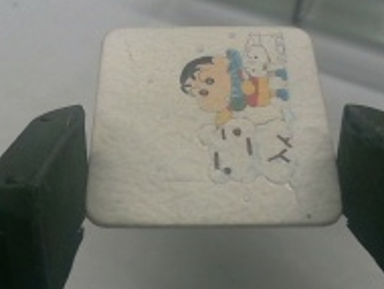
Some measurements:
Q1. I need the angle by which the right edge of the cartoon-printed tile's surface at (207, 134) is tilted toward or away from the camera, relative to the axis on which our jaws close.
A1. 0°

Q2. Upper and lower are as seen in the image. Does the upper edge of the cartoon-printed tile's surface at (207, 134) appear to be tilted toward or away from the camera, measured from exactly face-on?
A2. away from the camera

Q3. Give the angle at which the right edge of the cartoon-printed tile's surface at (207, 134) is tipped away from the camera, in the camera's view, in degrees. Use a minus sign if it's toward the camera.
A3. 3

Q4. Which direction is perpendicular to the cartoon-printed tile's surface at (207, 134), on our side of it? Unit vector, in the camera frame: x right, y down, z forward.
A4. [0.02, -0.43, -0.90]

